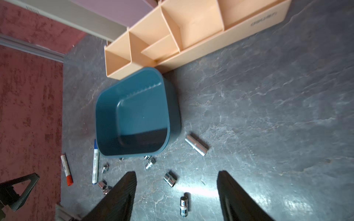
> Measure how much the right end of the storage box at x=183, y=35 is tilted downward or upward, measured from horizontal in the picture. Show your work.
Ends: right x=290, y=4; left x=99, y=59
Result: 16 degrees up
